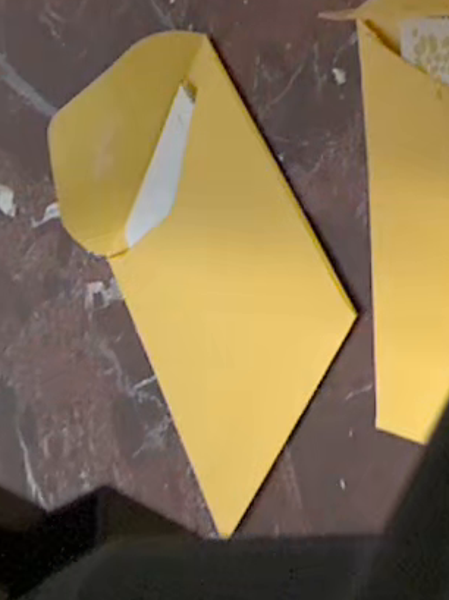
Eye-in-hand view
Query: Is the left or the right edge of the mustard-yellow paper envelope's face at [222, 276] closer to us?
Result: Right.
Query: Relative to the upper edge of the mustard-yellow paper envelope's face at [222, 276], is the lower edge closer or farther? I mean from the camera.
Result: Farther.
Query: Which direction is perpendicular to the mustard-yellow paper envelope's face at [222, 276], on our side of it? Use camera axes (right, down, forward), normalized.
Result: (-0.84, 0.25, -0.48)
